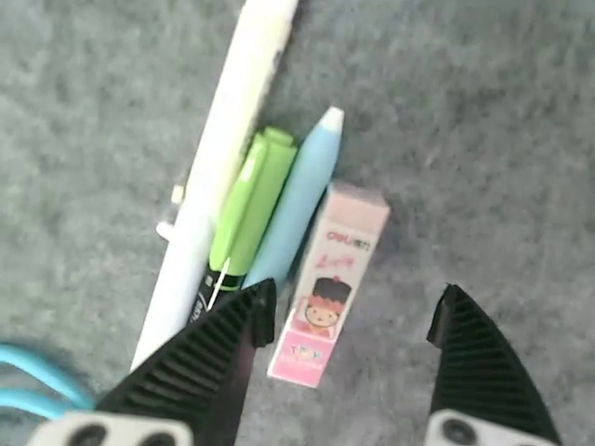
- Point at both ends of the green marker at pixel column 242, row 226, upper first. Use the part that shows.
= column 282, row 131 and column 199, row 325
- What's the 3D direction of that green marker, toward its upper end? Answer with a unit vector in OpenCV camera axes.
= x=0.41, y=-0.87, z=-0.28
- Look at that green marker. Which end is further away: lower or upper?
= Lower.
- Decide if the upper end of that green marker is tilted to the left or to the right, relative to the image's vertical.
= Right.
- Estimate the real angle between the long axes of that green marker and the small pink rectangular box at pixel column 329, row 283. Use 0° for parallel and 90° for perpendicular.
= 7°.
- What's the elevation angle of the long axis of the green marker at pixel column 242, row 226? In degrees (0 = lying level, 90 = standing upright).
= 3°.
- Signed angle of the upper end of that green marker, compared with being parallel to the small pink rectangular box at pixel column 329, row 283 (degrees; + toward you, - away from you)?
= 0
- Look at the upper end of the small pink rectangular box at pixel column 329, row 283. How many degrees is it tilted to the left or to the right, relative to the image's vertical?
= Right by 20°.
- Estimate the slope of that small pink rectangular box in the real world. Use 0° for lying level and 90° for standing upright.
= 3°.
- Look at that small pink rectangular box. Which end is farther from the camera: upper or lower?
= Lower.
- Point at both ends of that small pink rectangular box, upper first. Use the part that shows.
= column 363, row 186 and column 291, row 385
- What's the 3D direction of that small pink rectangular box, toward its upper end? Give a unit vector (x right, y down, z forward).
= x=0.29, y=-0.91, z=-0.29
